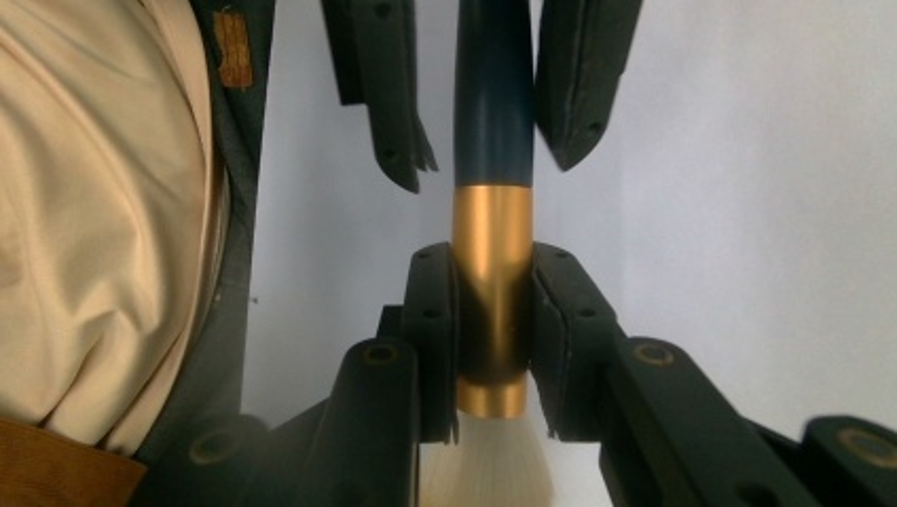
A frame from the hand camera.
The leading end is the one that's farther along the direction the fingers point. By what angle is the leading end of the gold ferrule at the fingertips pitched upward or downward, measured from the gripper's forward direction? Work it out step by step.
Ends: upper (492, 186); lower (493, 417)
Axis, lower to upper (right, down, forward): x=0.00, y=-1.00, z=0.05
Fingers: x=-0.01, y=-0.31, z=0.95
Result: Up by 69 degrees.
